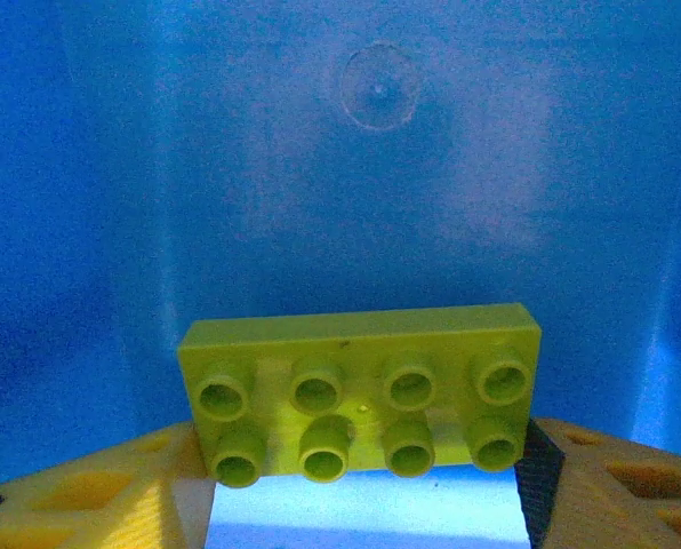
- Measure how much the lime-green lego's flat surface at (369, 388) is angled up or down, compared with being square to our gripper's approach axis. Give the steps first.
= Normal (right, down, forward): [-0.01, 0.37, -0.93]
Fingers: [0.04, -0.44, 0.90]
Result: Up by 4 deg.
